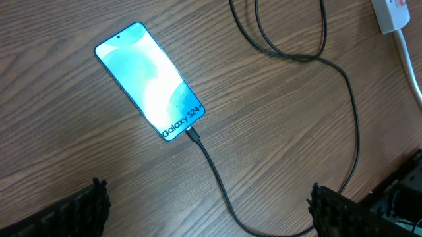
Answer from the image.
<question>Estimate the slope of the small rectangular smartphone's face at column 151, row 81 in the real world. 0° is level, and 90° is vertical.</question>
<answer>2 deg.</answer>
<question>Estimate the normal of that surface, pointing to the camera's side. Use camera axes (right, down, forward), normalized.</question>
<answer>x=0.29, y=0.06, z=-0.95</answer>
